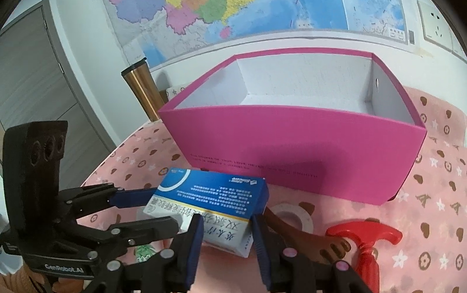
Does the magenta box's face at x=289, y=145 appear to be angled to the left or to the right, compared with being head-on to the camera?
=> Left
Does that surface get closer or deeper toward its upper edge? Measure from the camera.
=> Closer
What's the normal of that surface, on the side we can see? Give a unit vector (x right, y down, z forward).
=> (-0.45, 0.66, -0.61)
